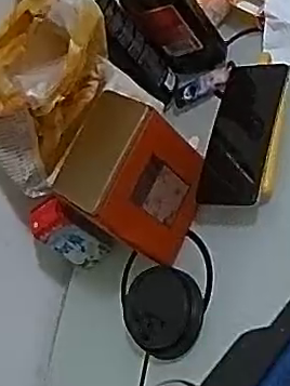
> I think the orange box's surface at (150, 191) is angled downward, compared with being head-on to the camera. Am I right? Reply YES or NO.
YES
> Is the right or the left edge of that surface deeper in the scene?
The right edge
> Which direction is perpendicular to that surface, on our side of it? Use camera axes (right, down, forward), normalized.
(0.64, 0.27, -0.72)
